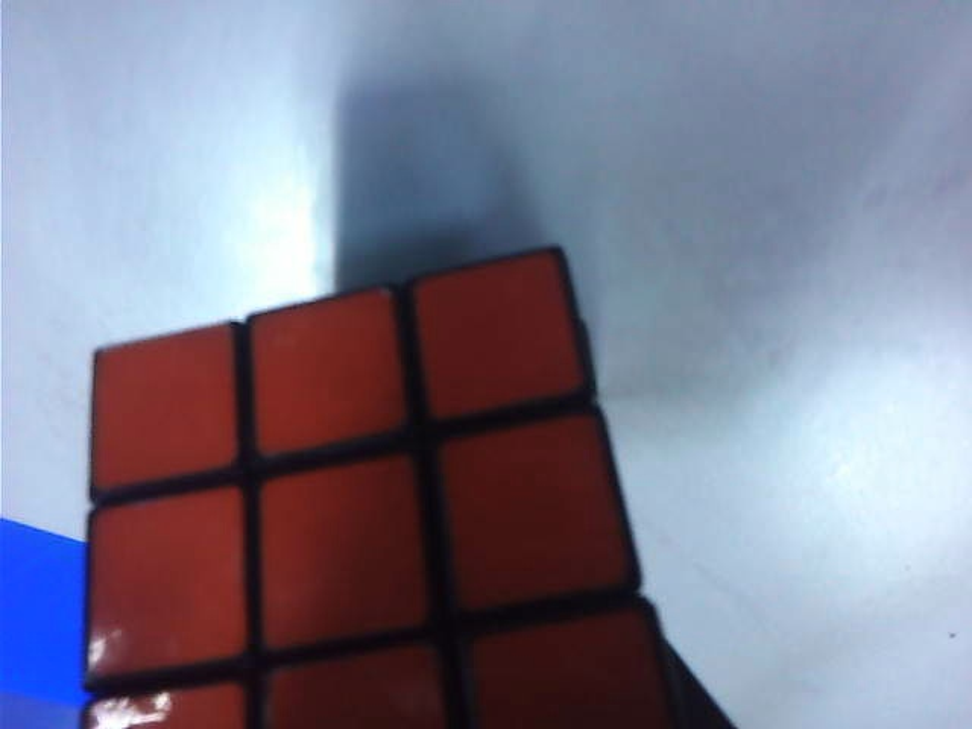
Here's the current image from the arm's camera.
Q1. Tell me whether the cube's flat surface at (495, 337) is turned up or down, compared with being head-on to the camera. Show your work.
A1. Normal (right, down, forward): x=-0.12, y=-0.31, z=-0.94
Result: Up.

